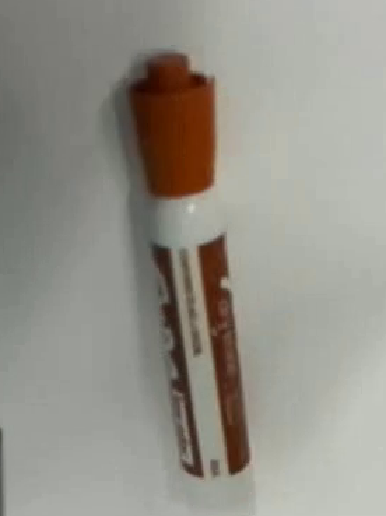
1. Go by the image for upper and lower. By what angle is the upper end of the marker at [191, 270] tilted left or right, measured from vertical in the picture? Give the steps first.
Ends: upper [164, 54]; lower [218, 479]
Result: left by 7°
